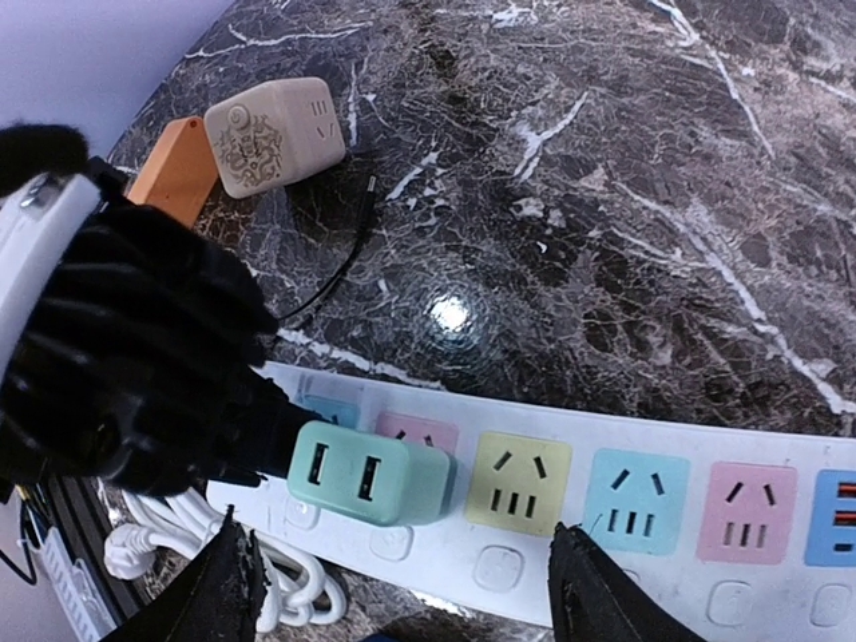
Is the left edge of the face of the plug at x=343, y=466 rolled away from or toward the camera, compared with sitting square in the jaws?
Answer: away from the camera
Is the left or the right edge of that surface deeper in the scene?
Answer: the left edge
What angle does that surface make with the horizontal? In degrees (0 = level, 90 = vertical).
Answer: 4 deg
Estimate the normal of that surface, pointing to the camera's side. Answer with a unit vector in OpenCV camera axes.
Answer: x=-0.34, y=-0.36, z=-0.87
